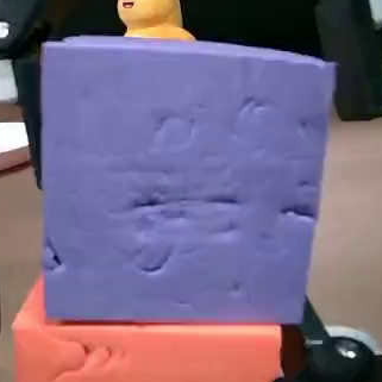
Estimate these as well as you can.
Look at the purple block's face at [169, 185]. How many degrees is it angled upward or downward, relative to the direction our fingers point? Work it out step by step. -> Normal (right, down, forward): x=0.12, y=0.34, z=-0.93
Fingers: x=-0.04, y=-0.26, z=0.97
Result: downward by 5 degrees
